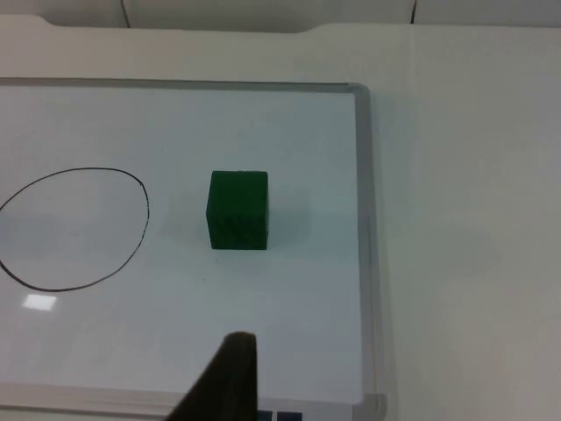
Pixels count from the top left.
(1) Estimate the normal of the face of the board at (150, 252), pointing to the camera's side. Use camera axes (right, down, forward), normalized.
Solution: [-0.04, -0.66, -0.75]
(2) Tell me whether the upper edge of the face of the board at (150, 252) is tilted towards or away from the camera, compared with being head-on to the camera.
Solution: Away from the camera
